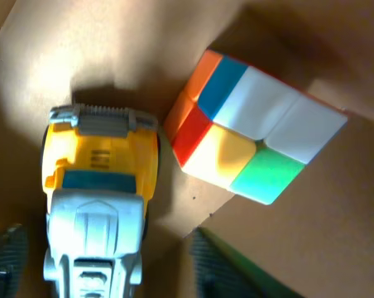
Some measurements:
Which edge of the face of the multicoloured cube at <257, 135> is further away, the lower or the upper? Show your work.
Normal (right, down, forward): [0.16, 0.38, -0.91]
Result: Lower.
